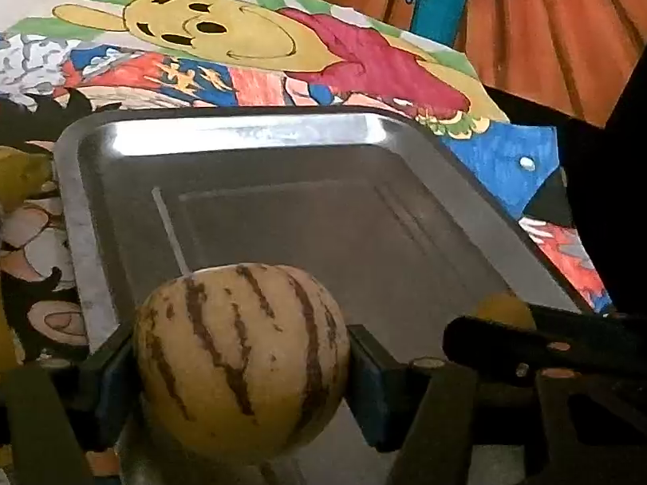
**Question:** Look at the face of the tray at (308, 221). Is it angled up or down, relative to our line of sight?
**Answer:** Up

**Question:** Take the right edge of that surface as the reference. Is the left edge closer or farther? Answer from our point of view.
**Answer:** Closer

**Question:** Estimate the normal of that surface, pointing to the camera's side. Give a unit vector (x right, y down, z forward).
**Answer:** (0.27, -0.72, -0.64)

